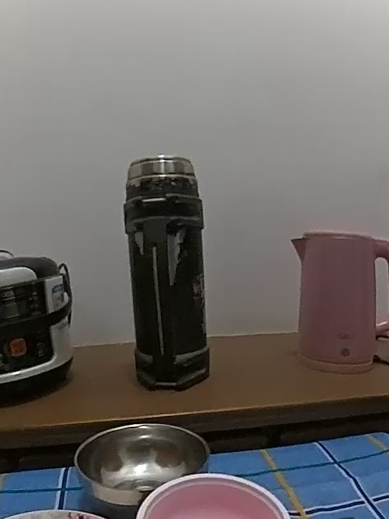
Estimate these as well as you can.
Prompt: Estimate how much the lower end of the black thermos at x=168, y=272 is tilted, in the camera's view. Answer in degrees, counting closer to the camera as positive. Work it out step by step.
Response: Ends: lower x=176, y=390; upper x=159, y=156
Axis, upper to lower (right, down, forward): x=0.06, y=1.00, z=0.01
Result: -2

